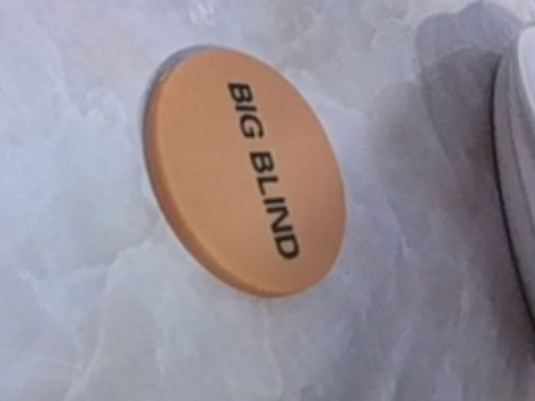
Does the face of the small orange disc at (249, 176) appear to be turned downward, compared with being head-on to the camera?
no
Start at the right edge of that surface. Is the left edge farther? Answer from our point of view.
no
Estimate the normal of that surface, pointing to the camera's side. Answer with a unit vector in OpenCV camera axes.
x=0.70, y=-0.33, z=-0.63
